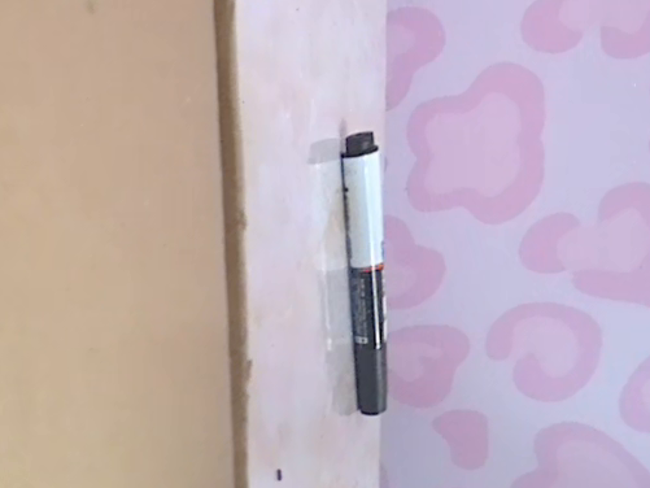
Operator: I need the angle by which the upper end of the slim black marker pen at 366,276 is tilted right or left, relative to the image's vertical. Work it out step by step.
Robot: Ends: upper 359,132; lower 372,414
Result: 3 degrees left
